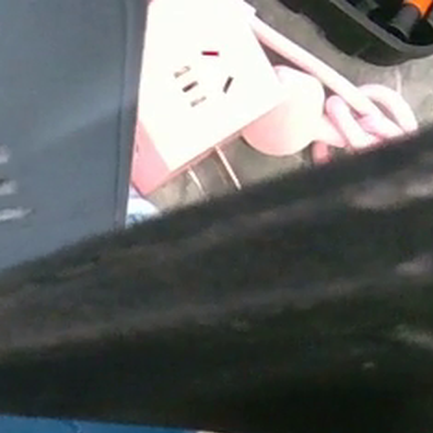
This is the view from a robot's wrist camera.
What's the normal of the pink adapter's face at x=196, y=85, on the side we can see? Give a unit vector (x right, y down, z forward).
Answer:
[0.33, -0.18, -0.92]
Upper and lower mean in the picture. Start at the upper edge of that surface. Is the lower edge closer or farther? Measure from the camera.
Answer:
Closer.
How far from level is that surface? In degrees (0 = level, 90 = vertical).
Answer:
3 degrees.
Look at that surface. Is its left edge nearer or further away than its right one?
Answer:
Nearer.
